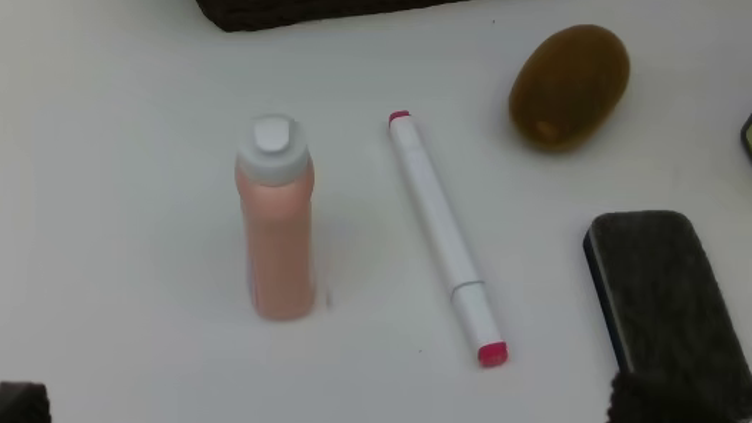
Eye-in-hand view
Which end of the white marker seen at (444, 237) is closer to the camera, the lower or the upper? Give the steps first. Ends: upper (394, 113); lower (497, 365)
Axis, lower to upper (right, down, forward): x=-0.28, y=-0.79, z=0.54
Result: Lower
